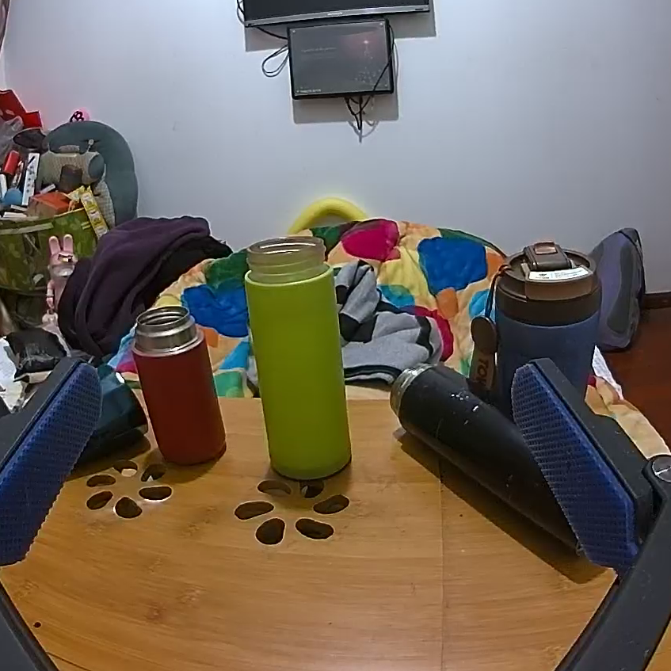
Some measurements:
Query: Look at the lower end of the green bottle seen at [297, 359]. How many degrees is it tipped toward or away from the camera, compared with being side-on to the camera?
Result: Away from the camera by 27 degrees.
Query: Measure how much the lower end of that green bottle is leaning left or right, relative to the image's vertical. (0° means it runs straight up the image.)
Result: Right by 7 degrees.
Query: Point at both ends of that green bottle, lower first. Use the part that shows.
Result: [312, 478] and [282, 238]
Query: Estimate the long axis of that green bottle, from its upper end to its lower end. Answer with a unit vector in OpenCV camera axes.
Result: x=0.09, y=0.92, z=0.39
